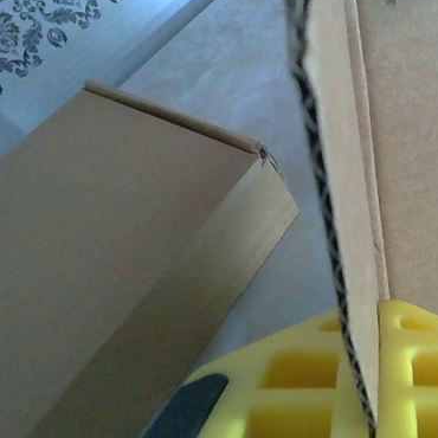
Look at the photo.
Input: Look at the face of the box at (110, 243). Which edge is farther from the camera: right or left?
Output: left
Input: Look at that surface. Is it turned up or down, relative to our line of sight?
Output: up
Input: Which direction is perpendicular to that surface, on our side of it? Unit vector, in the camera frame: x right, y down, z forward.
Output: [-0.43, -0.53, -0.73]
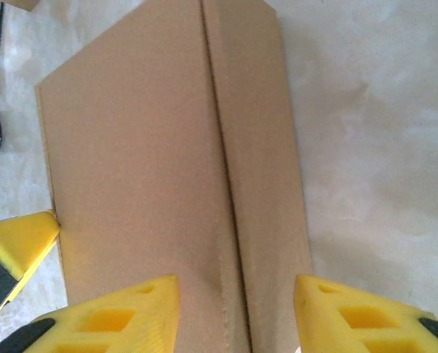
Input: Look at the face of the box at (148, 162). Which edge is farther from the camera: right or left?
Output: left
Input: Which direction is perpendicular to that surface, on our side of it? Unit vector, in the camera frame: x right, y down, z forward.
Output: [-0.65, 0.08, -0.76]
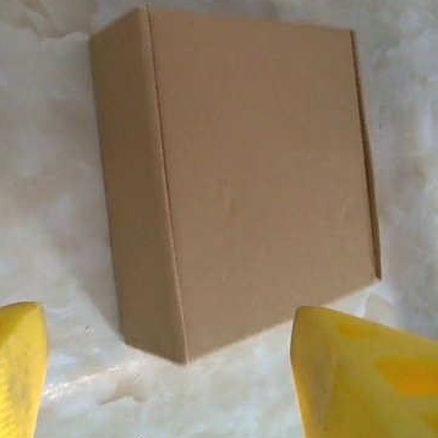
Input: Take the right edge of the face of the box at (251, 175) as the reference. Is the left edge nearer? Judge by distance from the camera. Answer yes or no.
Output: yes
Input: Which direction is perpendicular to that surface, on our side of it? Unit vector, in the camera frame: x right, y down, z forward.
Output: [0.64, 0.04, -0.76]
